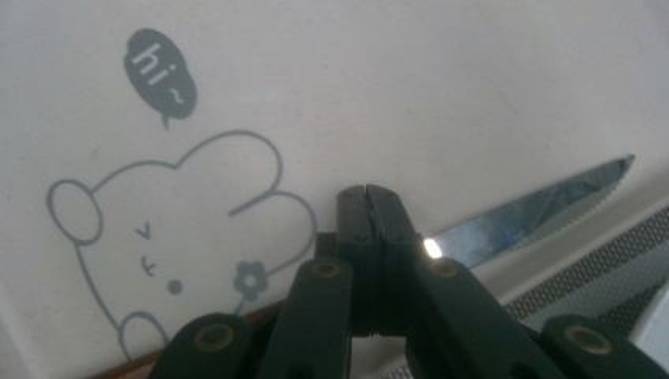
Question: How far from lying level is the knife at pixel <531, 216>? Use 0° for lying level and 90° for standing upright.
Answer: 2 degrees

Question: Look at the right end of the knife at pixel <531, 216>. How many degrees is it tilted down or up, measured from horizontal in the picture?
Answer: up by 26 degrees

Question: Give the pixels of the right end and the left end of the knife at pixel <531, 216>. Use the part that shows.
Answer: <639, 163> and <445, 258>

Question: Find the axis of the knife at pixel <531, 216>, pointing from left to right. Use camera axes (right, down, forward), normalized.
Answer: (0.90, -0.43, 0.03)

